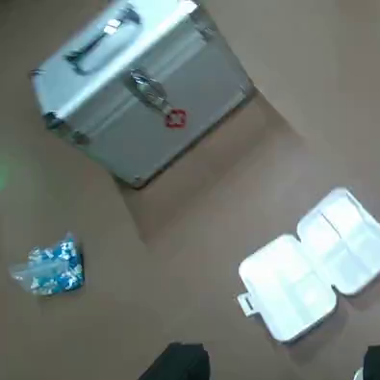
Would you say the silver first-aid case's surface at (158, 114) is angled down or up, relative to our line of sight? Down
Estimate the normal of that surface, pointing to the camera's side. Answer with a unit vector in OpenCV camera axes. [0.32, 0.57, -0.76]
